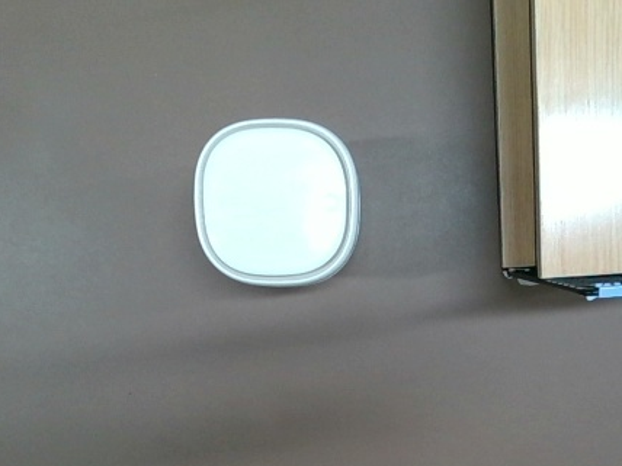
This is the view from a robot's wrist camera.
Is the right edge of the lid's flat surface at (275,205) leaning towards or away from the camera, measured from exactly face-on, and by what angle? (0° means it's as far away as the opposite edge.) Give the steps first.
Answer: Normal (right, down, forward): (-0.07, -0.07, -0.99)
Result: Towards by 8°.
